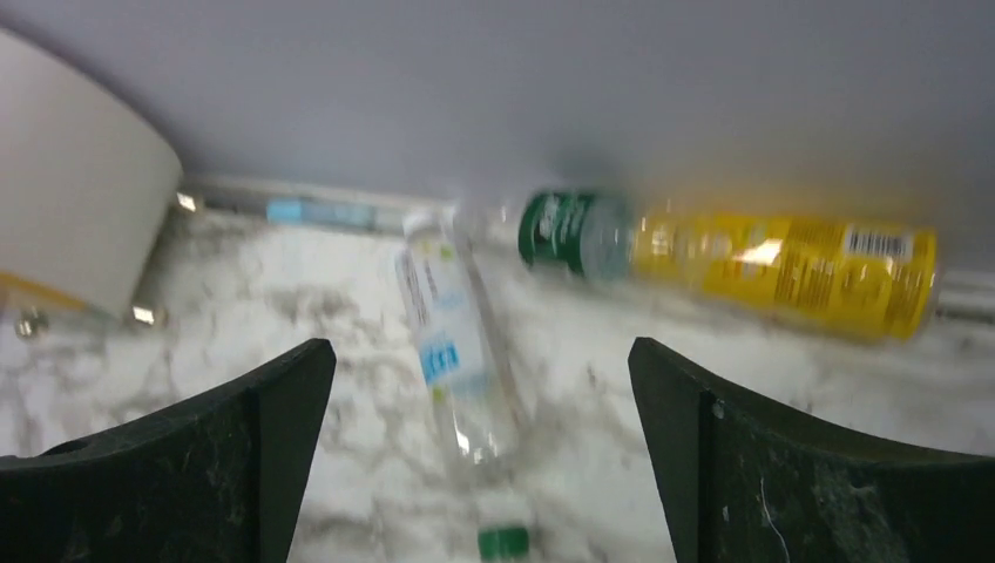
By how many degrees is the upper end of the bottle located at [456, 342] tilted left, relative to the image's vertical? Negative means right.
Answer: 15
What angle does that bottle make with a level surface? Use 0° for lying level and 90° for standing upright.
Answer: 0°
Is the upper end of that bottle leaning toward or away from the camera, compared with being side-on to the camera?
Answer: away
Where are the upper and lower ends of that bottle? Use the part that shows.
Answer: [421, 210] and [493, 478]
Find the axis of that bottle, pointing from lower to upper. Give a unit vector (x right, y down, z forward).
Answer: (-0.28, -0.85, 0.44)
